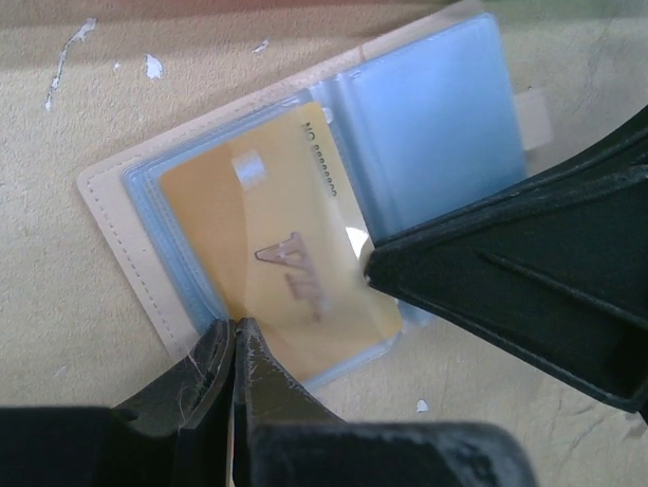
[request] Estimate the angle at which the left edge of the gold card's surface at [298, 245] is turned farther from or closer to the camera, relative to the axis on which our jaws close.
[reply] 8 degrees closer to the camera
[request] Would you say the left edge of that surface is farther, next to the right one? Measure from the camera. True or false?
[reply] false
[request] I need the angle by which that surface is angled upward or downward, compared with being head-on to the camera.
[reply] 10 degrees downward
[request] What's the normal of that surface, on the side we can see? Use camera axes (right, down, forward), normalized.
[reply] [0.28, 0.17, -0.94]
